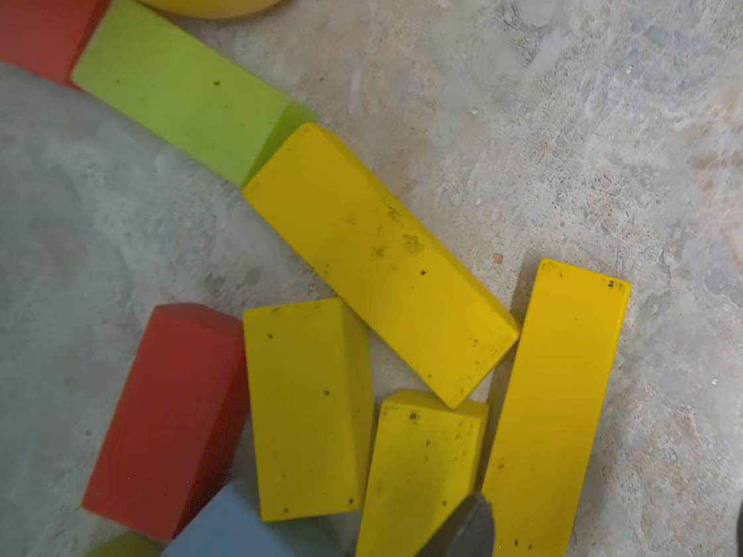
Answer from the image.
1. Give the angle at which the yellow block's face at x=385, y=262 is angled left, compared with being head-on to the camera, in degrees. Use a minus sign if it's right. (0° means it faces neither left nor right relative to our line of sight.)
26
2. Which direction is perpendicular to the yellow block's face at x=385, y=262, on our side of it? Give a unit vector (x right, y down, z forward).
(-0.46, 0.03, -0.89)
